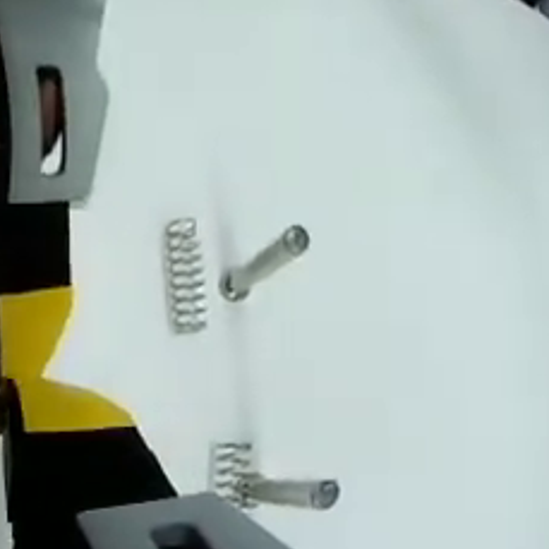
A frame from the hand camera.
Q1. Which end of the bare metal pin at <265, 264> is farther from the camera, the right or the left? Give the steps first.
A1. Ends: right <307, 232>; left <222, 294>
Axis, left to right (right, down, forward): (0.49, -0.30, -0.82)
Result: Left

